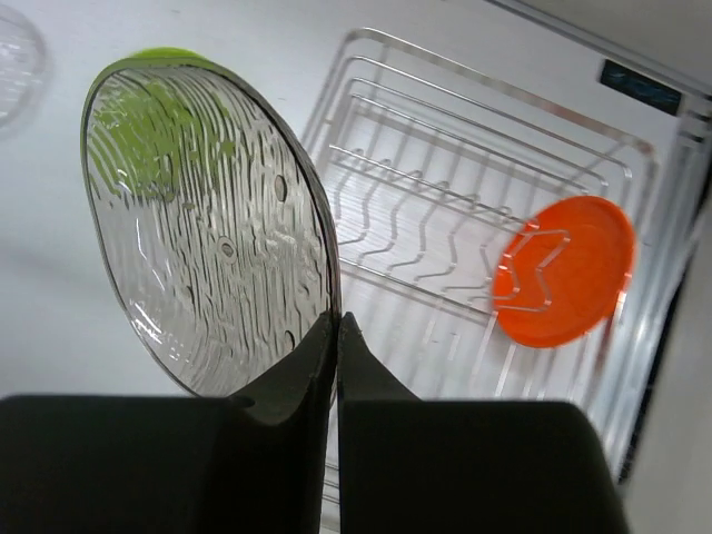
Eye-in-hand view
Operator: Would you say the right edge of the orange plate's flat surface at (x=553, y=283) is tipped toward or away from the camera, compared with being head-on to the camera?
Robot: Toward the camera.
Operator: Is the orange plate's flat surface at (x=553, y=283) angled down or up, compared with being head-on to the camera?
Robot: Up.
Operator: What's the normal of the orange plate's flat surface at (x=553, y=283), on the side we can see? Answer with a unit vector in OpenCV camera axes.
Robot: (-0.81, -0.42, -0.41)
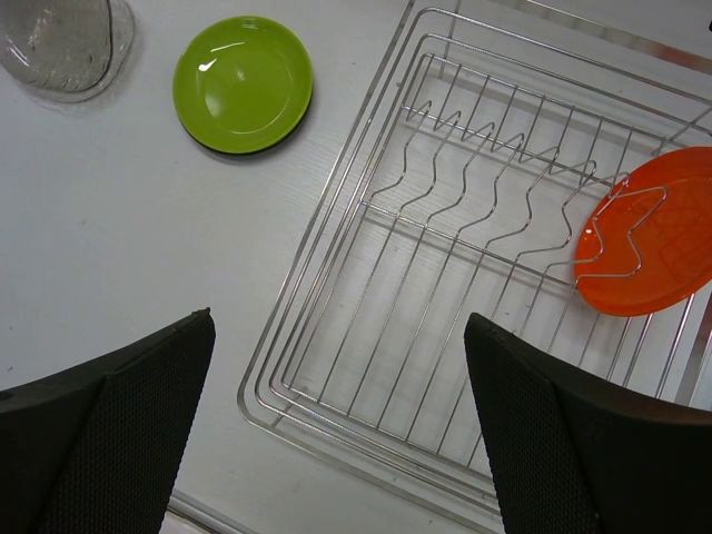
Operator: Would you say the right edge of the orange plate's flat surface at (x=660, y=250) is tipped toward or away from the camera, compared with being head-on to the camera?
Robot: Toward the camera.
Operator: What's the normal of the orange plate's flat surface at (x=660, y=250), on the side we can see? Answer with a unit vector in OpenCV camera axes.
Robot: (-0.85, -0.46, -0.26)
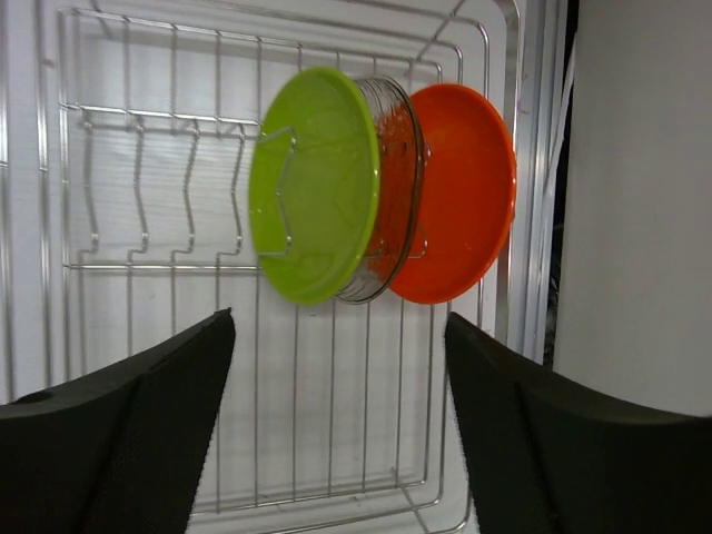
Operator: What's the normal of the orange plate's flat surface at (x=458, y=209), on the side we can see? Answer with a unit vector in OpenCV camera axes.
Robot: (-0.77, -0.06, -0.64)
